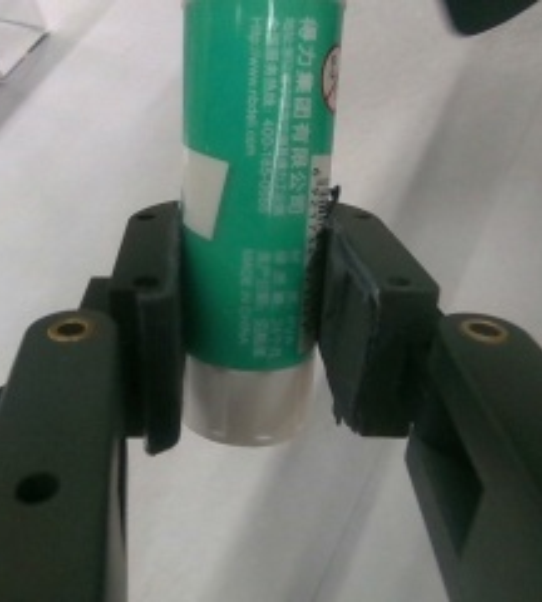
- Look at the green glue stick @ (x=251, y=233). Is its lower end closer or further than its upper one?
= Further.
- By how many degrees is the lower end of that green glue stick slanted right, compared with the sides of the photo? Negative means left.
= -3
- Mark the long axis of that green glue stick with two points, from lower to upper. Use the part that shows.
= (x=239, y=444) and (x=264, y=0)
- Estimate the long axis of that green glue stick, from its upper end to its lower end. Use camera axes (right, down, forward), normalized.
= x=-0.07, y=0.95, z=0.29
